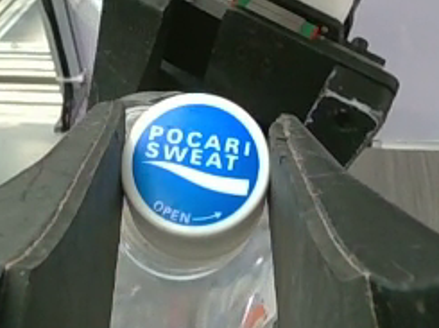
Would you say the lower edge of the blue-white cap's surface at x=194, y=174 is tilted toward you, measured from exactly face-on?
yes
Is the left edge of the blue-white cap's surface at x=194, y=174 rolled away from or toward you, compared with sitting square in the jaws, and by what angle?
3° toward me
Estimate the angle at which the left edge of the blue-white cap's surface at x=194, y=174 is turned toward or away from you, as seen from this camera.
2° toward me
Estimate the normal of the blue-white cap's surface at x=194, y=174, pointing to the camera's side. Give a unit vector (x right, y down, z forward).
x=0.06, y=-0.21, z=-0.98
